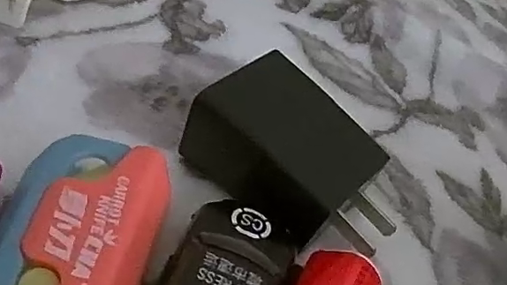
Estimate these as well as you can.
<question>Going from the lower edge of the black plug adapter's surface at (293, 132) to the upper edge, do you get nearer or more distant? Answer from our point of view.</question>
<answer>More distant.</answer>
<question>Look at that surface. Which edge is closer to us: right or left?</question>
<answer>The left edge.</answer>
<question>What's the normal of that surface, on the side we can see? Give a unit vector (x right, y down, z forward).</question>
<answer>[0.33, -0.58, -0.75]</answer>
